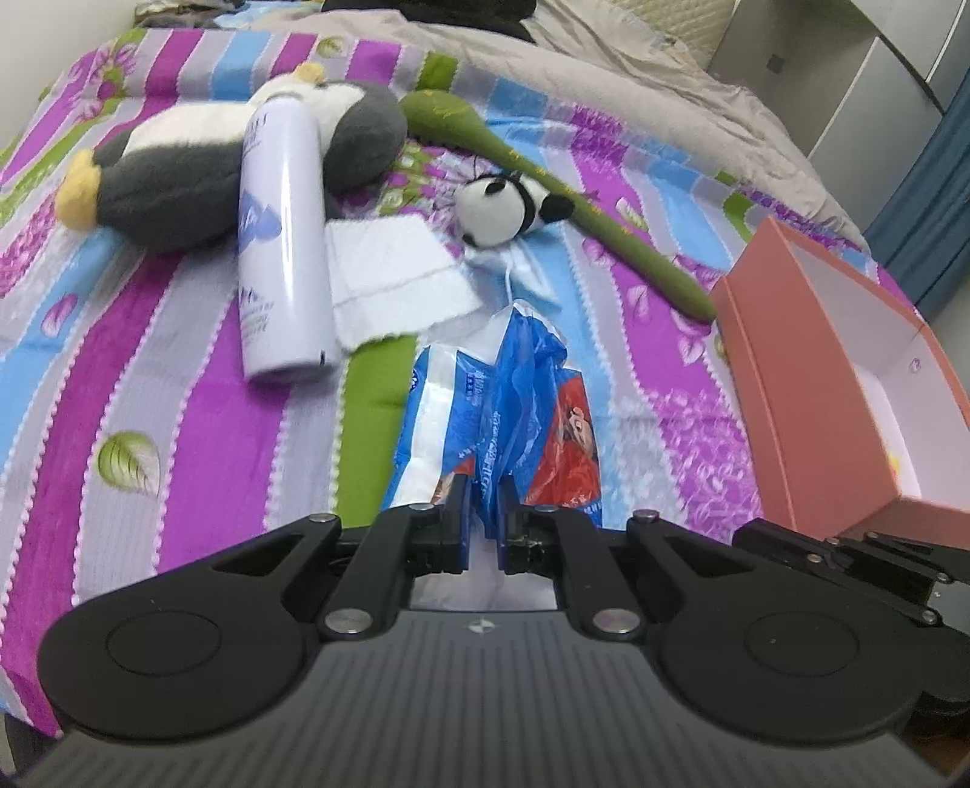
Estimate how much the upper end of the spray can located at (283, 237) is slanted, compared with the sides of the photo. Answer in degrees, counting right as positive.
-3

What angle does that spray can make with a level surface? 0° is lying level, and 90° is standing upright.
24°.

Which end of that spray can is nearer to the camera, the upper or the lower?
Lower.

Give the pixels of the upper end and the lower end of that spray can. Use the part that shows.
(281, 95) and (298, 379)

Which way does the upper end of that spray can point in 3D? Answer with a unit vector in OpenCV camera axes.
[-0.23, -0.97, 0.11]

